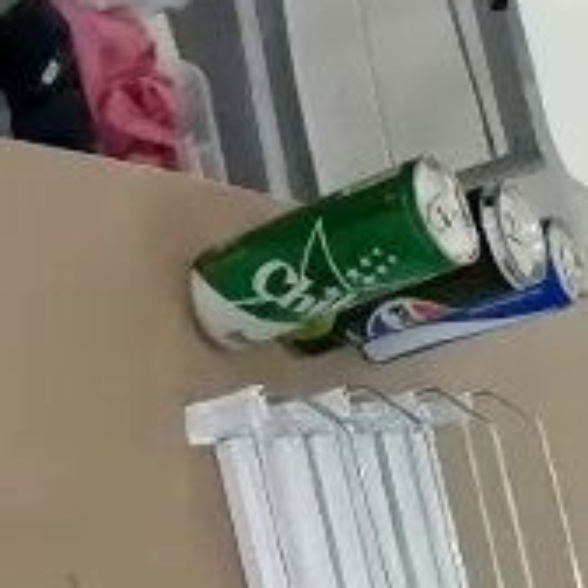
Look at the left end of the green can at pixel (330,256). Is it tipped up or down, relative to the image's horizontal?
Down.

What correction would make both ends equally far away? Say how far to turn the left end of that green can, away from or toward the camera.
Turn it 31 deg toward the camera.

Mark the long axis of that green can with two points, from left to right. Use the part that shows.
(196,318) and (466,198)

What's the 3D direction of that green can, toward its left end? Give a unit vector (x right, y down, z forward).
[-0.77, 0.34, 0.54]

